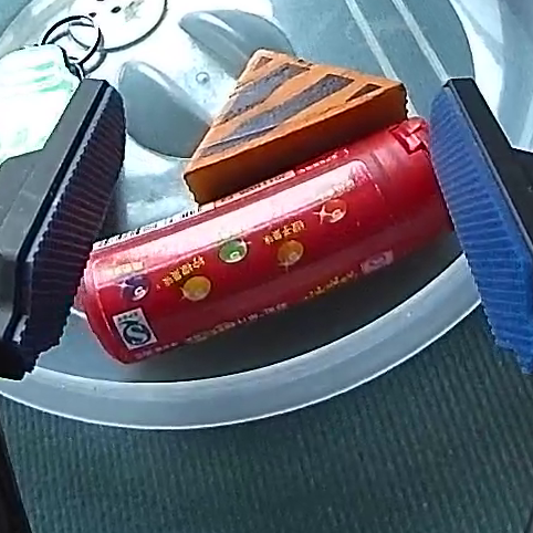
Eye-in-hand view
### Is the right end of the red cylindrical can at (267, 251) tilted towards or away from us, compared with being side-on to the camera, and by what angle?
2° away from us

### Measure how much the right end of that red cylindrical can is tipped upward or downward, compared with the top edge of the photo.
23° upward

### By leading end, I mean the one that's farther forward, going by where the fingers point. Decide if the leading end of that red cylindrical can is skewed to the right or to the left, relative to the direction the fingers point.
To the right

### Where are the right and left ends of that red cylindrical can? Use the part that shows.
(447, 165) and (81, 321)

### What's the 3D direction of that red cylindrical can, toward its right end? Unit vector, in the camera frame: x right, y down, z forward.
(0.91, -0.41, 0.01)

